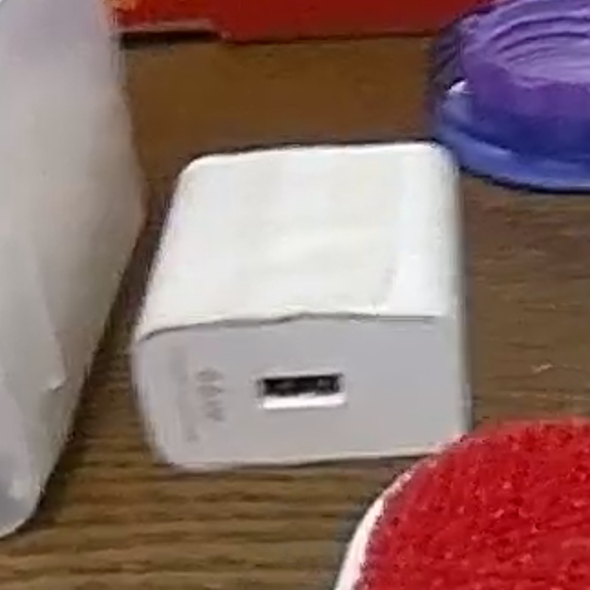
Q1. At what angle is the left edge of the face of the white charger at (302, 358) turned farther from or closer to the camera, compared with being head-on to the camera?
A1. 5 degrees farther

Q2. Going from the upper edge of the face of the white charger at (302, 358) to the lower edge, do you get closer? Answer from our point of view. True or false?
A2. false

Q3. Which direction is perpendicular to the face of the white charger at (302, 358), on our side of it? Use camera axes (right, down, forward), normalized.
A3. x=-0.08, y=0.48, z=-0.87

